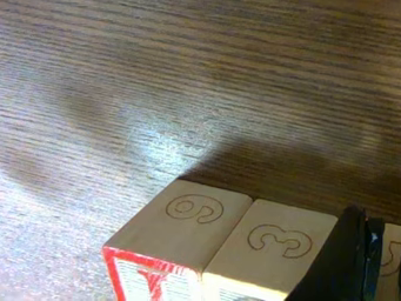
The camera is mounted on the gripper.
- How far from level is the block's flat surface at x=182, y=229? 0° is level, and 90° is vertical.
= 90 deg.
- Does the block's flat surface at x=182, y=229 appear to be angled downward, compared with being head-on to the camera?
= No.
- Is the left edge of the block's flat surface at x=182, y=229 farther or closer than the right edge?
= Farther.
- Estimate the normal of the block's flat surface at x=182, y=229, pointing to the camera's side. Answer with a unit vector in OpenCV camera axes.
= [-0.14, -0.84, -0.53]
